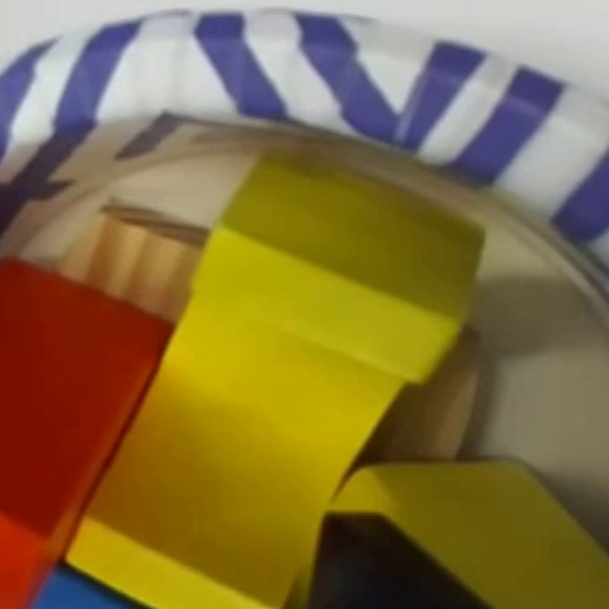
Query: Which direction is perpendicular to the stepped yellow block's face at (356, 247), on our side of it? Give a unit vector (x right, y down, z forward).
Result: [0.39, -0.79, -0.47]
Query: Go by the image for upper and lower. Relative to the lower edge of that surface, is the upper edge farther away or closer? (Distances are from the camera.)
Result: Farther away.
